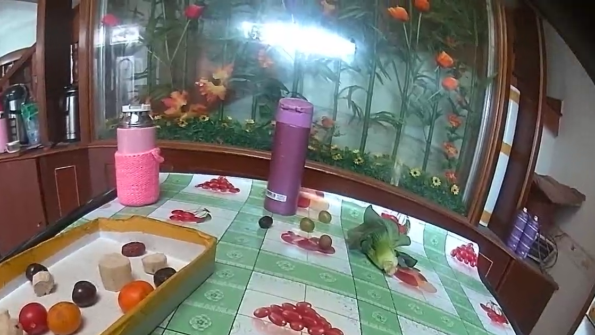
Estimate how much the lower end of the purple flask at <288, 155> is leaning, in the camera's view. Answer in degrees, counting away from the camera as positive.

9

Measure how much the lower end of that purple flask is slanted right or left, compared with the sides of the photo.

10 degrees left

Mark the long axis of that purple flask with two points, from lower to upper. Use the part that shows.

<277, 214> and <297, 98>

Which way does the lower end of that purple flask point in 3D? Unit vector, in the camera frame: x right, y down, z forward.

(-0.21, 0.96, 0.18)

